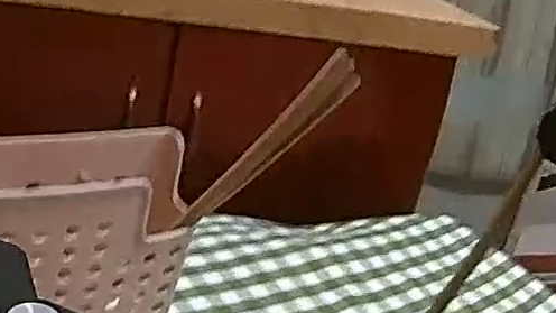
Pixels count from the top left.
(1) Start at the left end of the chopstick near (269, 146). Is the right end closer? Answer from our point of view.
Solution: Yes.
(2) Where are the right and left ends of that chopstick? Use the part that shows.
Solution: (355, 60) and (178, 228)
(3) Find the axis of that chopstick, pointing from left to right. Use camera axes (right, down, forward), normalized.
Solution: [0.73, -0.64, -0.23]
